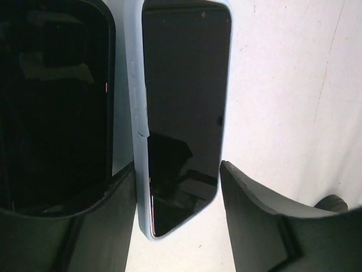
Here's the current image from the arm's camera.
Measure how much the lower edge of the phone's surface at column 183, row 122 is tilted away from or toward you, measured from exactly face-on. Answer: 14° away
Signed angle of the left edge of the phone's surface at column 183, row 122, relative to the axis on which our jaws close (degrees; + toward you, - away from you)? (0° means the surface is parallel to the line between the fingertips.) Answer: 43
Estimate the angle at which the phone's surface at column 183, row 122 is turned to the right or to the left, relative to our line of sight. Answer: 44° right
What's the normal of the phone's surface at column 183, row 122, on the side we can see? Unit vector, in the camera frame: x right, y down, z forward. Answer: [0.67, 0.22, -0.71]
